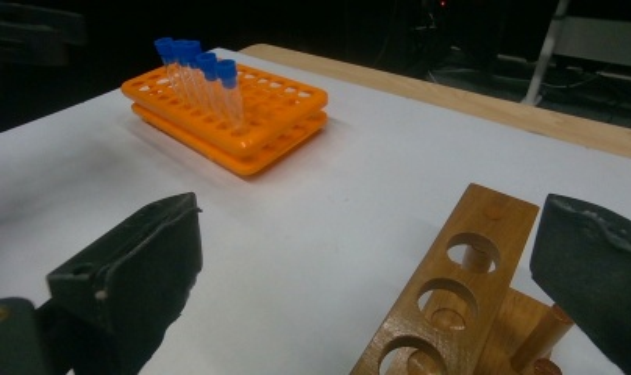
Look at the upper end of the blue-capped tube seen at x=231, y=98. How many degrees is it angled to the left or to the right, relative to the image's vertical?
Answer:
To the left by 11°
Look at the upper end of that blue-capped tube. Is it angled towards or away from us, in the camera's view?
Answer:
Towards us
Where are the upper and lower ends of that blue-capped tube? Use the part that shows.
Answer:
x=224, y=59 and x=239, y=134
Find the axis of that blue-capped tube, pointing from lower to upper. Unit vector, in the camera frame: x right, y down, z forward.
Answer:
x=0.01, y=-0.65, z=-0.76
